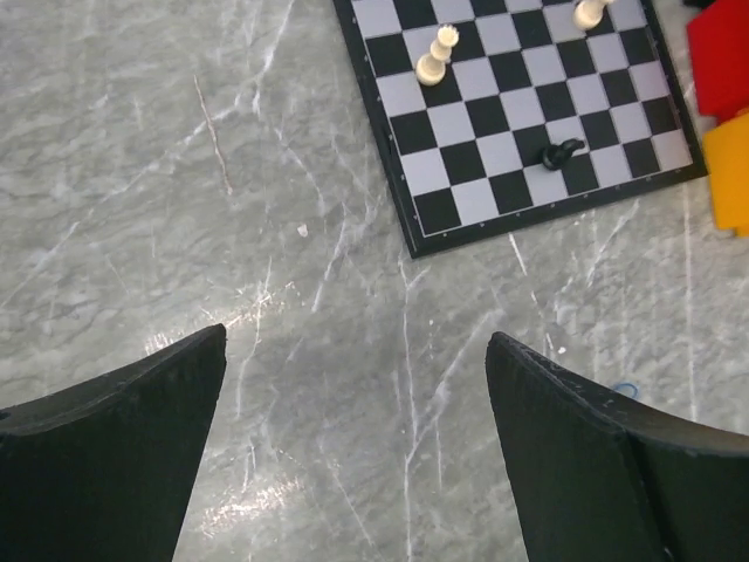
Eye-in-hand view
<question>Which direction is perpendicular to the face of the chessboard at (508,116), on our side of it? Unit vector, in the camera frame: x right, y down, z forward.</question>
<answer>[0.19, -0.10, -0.98]</answer>
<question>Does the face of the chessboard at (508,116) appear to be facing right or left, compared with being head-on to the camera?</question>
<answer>right</answer>
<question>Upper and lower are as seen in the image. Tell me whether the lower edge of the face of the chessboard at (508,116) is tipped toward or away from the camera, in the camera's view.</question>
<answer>toward the camera</answer>
